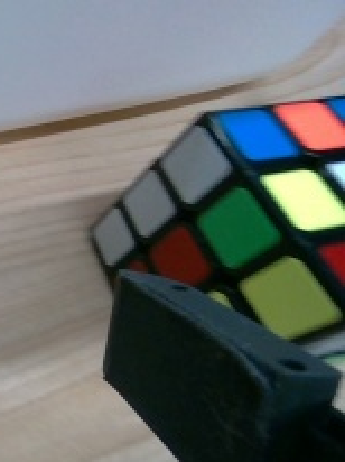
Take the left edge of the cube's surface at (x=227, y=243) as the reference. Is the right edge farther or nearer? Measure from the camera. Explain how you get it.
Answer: Normal (right, down, forward): (-0.71, 0.13, -0.70)
Result: Nearer
